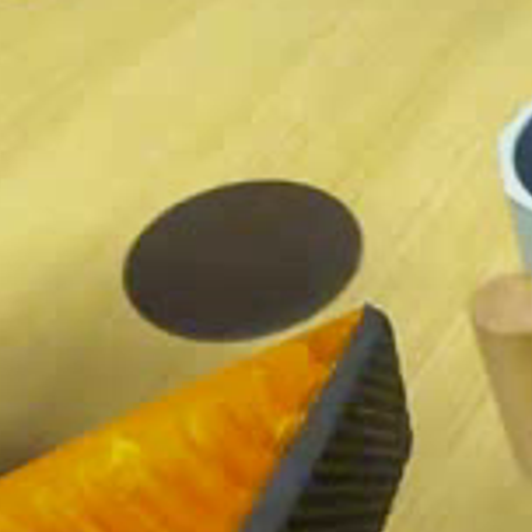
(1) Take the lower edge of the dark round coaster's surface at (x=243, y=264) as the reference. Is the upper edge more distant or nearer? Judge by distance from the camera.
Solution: more distant
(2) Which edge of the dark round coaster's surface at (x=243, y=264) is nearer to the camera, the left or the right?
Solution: right
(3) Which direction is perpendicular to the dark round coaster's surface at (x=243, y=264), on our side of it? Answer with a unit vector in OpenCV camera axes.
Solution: (-0.29, -0.68, -0.68)
